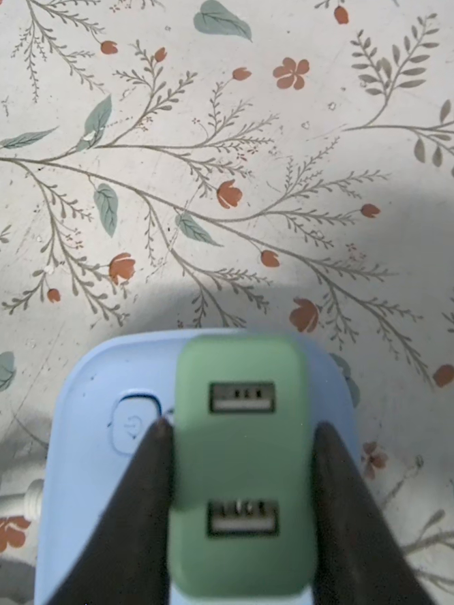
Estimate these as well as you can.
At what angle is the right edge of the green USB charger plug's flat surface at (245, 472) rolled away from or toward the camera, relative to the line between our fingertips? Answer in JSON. {"direction": "none", "degrees": 0}
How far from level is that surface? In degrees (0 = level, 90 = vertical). 9°
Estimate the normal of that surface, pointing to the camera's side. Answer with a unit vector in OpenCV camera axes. [-0.02, -0.16, -0.99]
